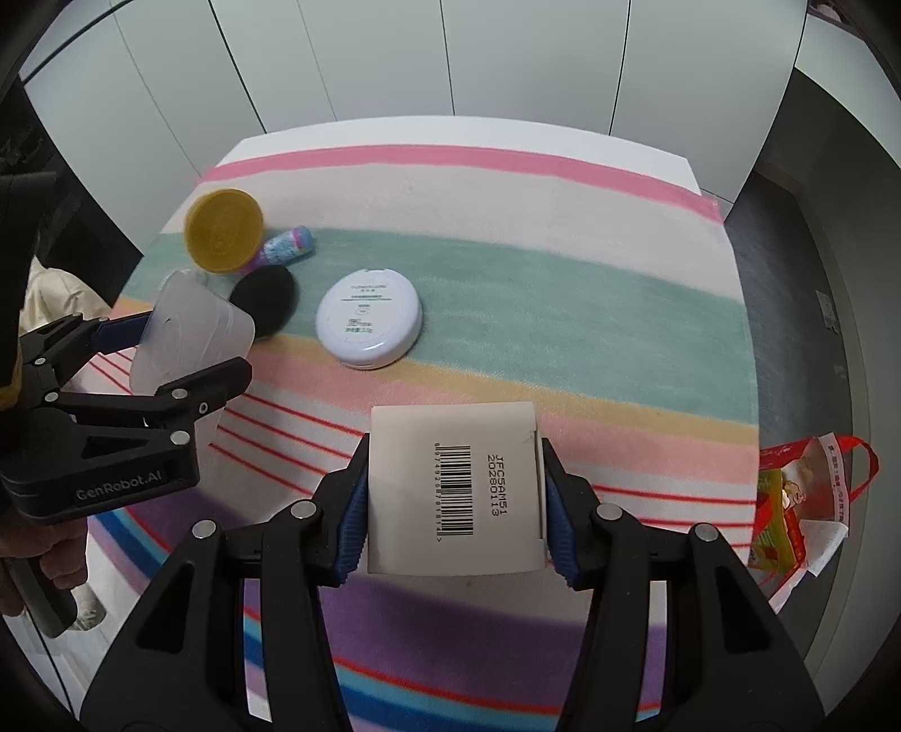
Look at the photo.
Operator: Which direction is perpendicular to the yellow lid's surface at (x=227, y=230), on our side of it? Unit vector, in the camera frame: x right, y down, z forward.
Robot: [0.68, 0.45, -0.58]
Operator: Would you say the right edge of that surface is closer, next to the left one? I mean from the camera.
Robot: no
